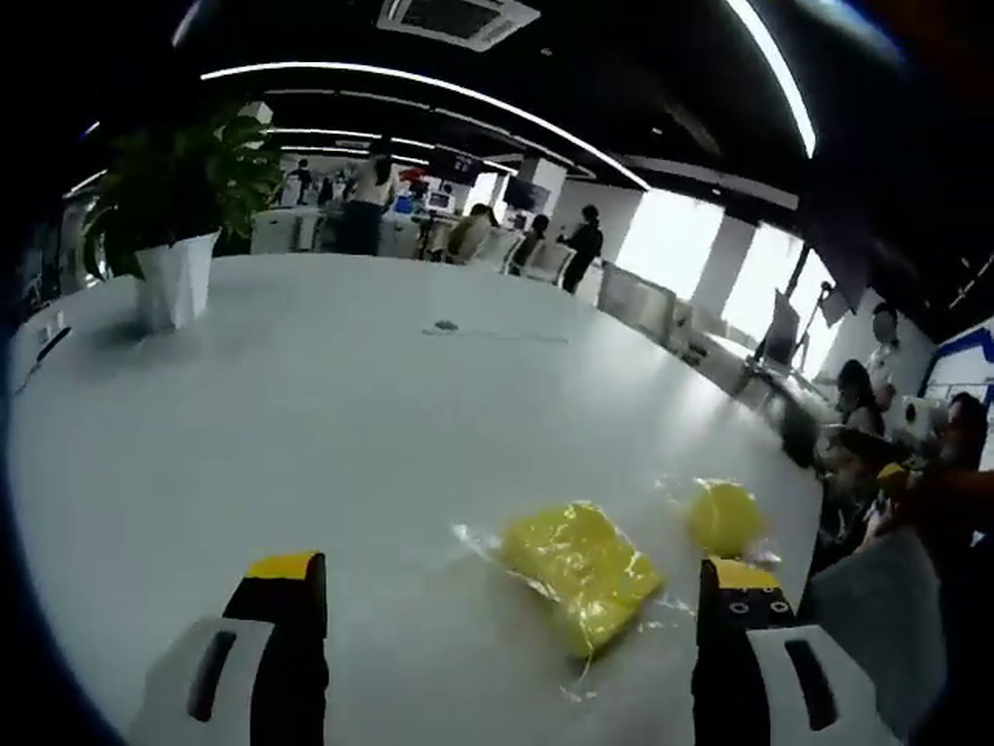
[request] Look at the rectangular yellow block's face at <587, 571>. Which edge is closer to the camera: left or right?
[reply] left
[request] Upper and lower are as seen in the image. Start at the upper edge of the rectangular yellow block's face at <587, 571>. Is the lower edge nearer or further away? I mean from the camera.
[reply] nearer
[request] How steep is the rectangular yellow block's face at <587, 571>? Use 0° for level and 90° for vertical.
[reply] 1 deg
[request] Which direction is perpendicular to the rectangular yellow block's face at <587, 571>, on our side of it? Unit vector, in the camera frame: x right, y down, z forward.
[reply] x=0.26, y=-0.84, z=-0.48
